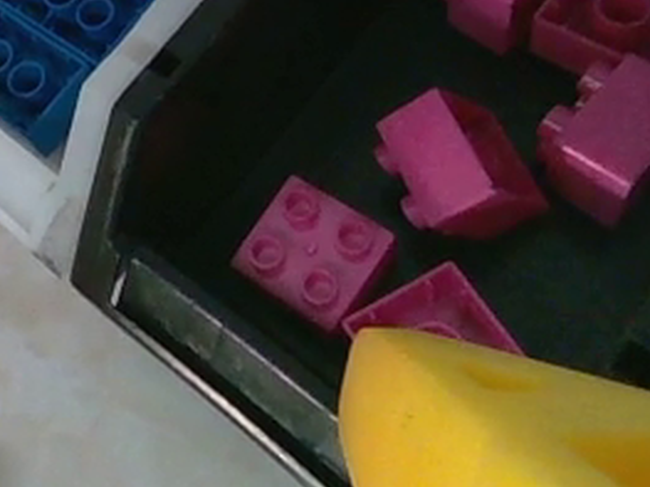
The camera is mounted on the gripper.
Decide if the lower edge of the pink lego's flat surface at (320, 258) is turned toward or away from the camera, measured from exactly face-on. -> toward the camera
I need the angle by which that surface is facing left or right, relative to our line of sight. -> left by 4°
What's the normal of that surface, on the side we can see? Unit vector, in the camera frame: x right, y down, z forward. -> x=-0.06, y=-0.32, z=-0.95
